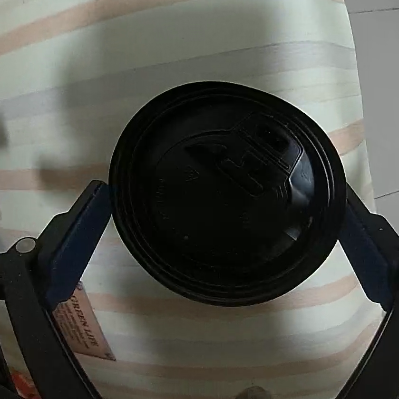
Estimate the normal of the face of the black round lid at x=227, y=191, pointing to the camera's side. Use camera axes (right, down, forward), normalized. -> (-0.21, 0.18, -0.96)
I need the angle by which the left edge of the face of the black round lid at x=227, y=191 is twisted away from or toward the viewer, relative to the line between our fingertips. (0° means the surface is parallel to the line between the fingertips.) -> 9 deg away
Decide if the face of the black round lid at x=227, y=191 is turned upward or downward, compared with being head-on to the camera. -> Down
